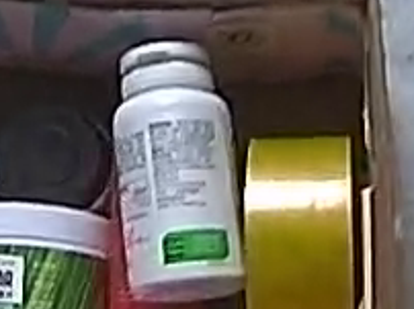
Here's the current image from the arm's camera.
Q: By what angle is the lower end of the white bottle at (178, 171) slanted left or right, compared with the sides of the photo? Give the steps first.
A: Ends: lower (195, 300); upper (163, 41)
Result: 7° right
